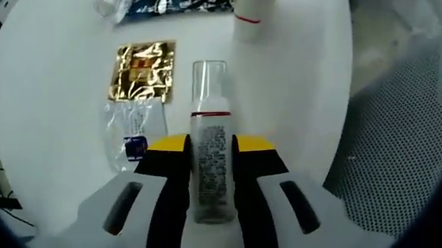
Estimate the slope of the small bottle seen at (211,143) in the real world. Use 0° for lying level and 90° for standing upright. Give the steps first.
Ends: upper (209,60); lower (213,223)
Axis, lower to upper (right, down, forward): (-0.05, -0.99, 0.12)
Up: (0.03, -0.07, -1.00)
Result: 3 deg
